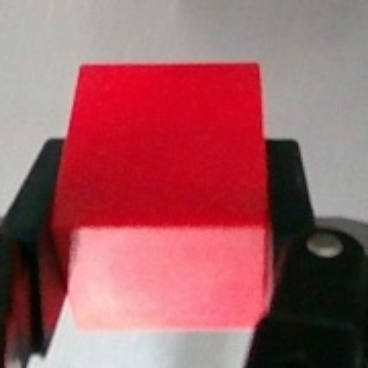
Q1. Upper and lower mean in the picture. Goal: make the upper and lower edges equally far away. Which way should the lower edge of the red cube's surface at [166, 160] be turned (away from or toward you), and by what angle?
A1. turn it 34° away from me

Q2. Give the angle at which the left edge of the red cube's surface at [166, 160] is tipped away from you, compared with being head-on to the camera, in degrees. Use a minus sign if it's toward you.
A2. 3

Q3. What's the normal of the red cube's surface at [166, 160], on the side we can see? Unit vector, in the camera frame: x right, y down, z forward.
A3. [-0.03, -0.54, -0.84]

